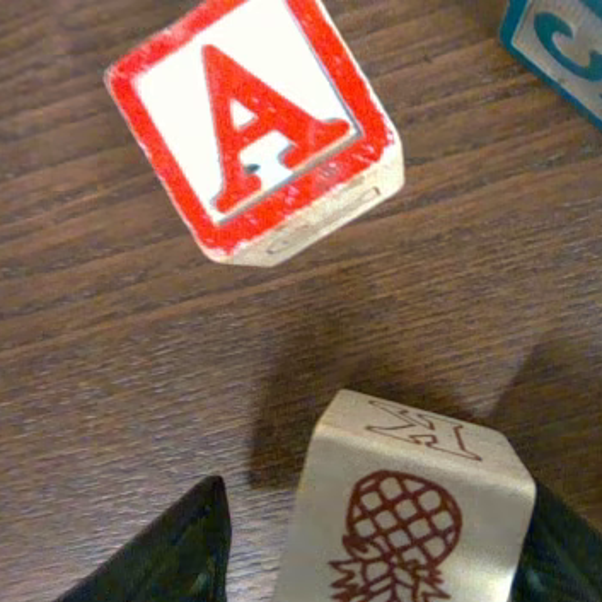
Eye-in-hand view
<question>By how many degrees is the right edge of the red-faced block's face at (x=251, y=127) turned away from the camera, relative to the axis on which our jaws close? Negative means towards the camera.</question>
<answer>-1</answer>
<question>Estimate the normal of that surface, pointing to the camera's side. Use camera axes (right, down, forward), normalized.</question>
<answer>x=-0.14, y=0.04, z=-0.99</answer>
